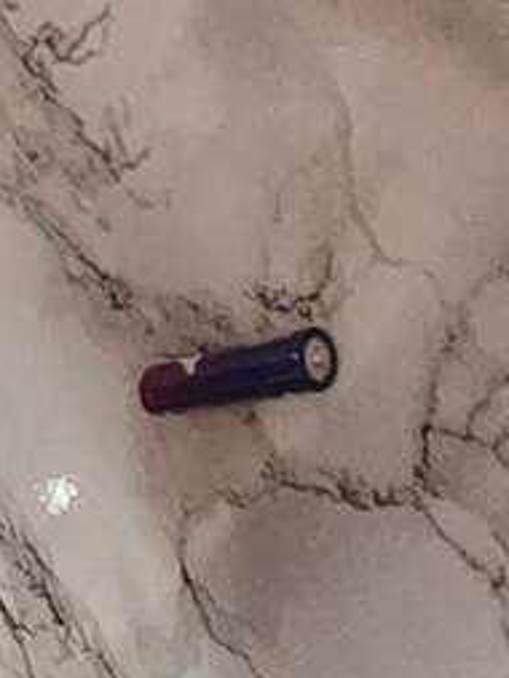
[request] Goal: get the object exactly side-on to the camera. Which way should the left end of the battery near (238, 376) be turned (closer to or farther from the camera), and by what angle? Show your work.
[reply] Ends: left (139, 394); right (337, 355)
Axis, right to left (right, down, forward): x=-0.76, y=0.16, z=0.63
Result: Turn it closer to the camera by 41 degrees
